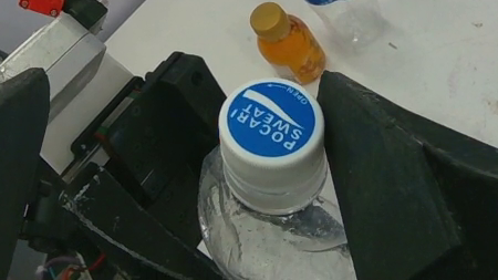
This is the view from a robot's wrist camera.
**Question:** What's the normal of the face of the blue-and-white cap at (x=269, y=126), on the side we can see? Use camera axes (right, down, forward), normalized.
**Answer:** [-0.06, -0.41, -0.91]

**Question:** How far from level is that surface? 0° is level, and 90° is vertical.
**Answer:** 21°

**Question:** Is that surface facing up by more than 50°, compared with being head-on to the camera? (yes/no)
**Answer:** No

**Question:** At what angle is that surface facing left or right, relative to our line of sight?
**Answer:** Left by 1°

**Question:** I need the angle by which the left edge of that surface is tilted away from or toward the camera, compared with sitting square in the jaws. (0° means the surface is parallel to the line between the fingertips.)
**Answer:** Away from the camera by 9°

